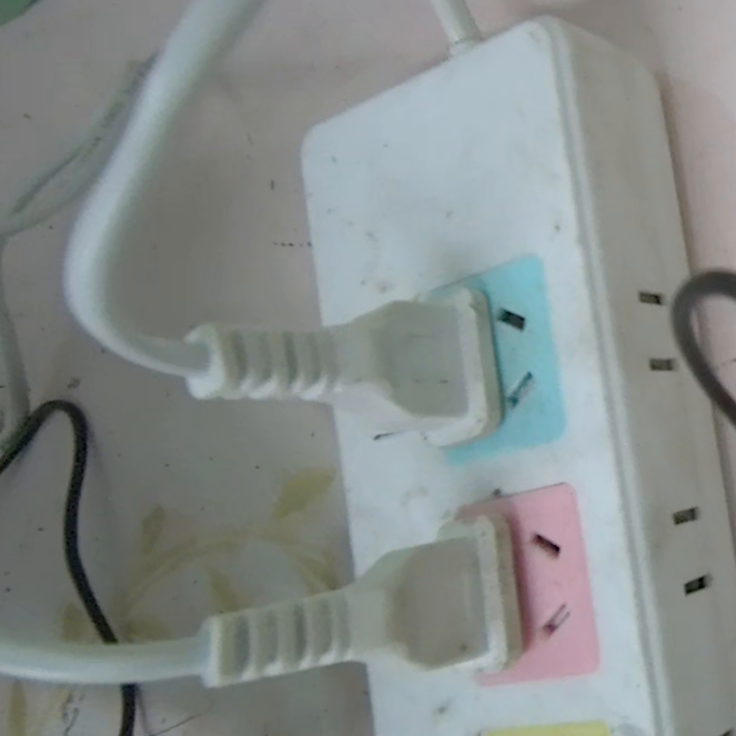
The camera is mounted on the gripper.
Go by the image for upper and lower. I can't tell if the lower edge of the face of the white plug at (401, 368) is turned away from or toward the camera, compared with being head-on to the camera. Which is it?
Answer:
Toward.
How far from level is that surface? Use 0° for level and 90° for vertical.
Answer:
69°.
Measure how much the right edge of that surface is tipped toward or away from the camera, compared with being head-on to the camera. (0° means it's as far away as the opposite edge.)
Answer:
Away by 13°.
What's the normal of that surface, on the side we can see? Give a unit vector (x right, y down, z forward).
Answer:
x=0.19, y=-0.14, z=-0.97
